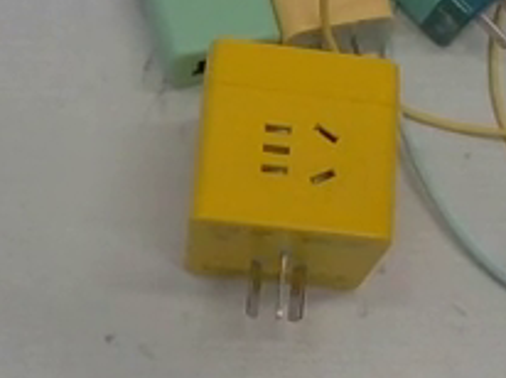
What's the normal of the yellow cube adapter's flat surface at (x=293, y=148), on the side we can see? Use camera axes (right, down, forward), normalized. (0.09, -0.33, -0.94)
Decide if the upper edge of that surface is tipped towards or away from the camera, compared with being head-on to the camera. away
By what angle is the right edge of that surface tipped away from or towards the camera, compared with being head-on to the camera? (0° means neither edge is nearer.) 8 deg away
